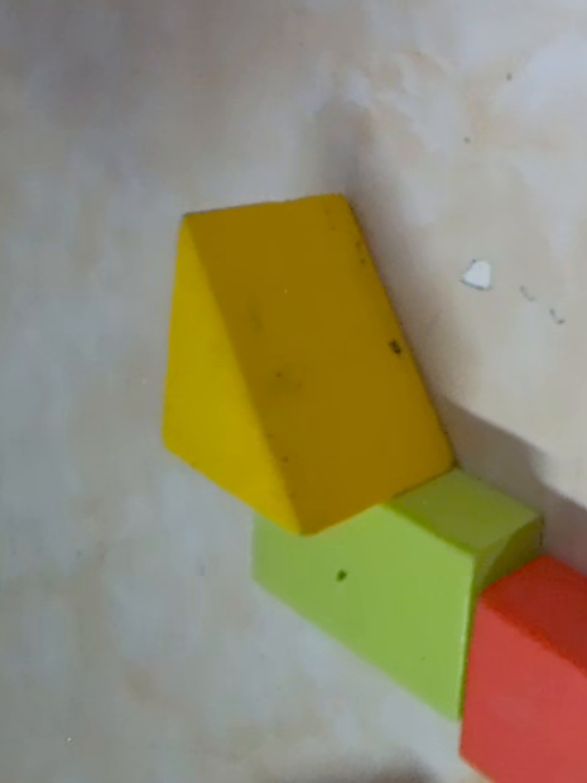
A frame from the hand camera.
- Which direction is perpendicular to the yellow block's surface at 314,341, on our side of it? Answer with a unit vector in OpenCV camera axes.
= x=0.33, y=-0.37, z=-0.87
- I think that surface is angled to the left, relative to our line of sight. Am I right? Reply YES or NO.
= NO
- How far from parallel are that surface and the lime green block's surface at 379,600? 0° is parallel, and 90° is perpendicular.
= 88 degrees
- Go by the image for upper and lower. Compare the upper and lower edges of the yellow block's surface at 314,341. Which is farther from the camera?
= the upper edge
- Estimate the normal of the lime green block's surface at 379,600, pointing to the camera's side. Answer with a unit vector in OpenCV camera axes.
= x=-0.85, y=0.24, z=-0.47
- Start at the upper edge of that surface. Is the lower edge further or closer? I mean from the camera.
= further
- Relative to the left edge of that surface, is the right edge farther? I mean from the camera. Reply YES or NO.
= NO
